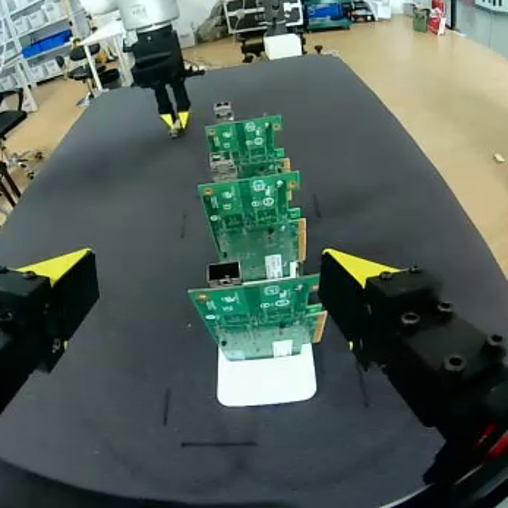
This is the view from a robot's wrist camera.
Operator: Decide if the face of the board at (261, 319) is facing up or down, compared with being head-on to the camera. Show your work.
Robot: Normal (right, down, forward): (0.07, 0.80, -0.60)
Result: Down.
